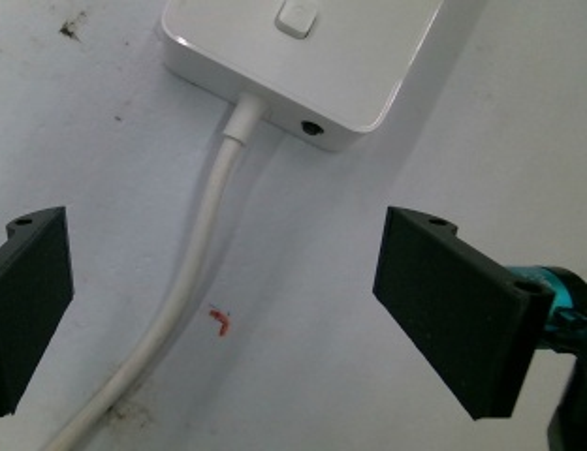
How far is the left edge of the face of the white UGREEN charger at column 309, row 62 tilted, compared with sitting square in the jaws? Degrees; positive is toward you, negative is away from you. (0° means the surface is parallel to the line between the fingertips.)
0
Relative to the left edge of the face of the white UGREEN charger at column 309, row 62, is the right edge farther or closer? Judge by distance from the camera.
Farther
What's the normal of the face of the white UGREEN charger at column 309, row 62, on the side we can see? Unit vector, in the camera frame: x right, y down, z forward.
x=0.26, y=-0.04, z=-0.97
